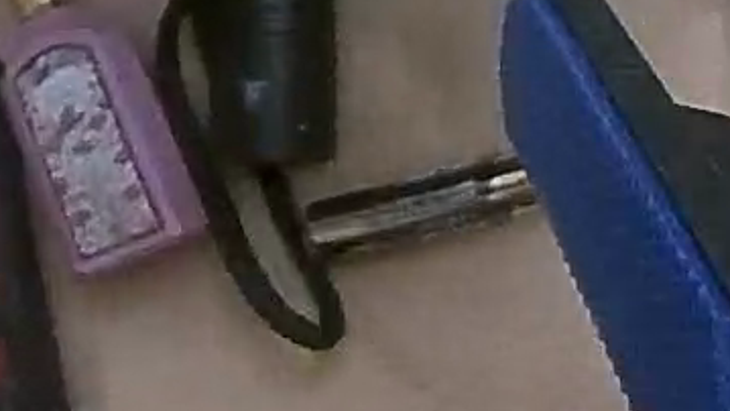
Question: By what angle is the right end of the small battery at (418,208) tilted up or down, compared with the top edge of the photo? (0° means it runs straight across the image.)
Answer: up by 14°

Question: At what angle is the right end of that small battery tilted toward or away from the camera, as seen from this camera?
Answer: toward the camera by 16°

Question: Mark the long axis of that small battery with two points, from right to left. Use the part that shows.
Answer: (532,179) and (304,234)

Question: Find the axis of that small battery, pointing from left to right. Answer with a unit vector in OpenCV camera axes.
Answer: x=0.93, y=-0.21, z=-0.32

